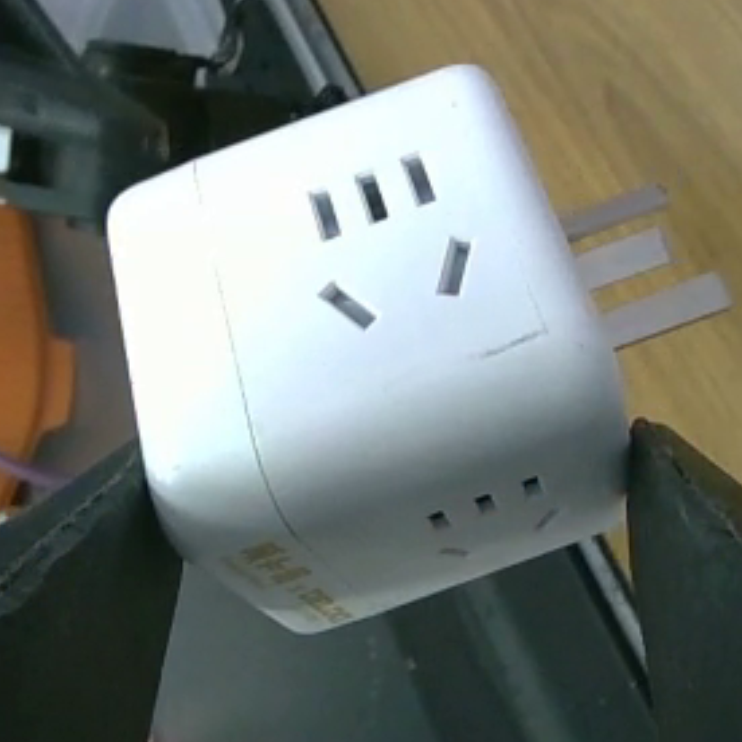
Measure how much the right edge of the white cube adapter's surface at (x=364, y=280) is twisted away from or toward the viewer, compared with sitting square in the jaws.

toward by 9 degrees

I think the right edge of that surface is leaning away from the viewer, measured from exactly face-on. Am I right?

no

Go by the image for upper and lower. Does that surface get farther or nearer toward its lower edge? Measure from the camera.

nearer

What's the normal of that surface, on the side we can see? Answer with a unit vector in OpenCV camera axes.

(-0.22, -0.40, -0.89)

